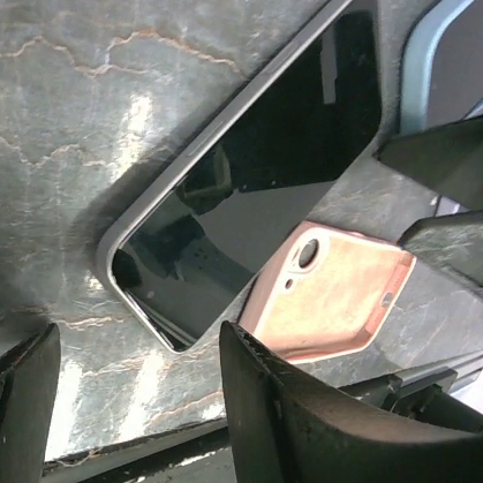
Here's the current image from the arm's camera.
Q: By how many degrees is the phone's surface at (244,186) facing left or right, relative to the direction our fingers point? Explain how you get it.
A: Normal (right, down, forward): x=0.73, y=0.36, z=-0.58
Fingers: x=-0.14, y=-0.72, z=0.68
Result: 38° right
